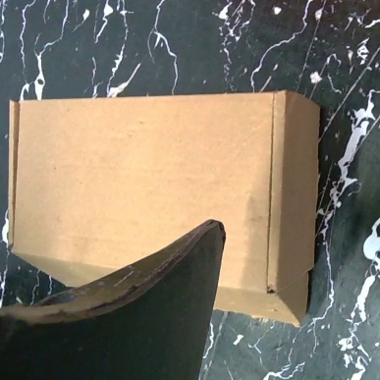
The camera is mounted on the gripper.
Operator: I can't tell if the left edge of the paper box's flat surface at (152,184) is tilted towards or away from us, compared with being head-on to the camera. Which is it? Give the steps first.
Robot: Normal (right, down, forward): x=-0.61, y=0.03, z=-0.79
Result: Away
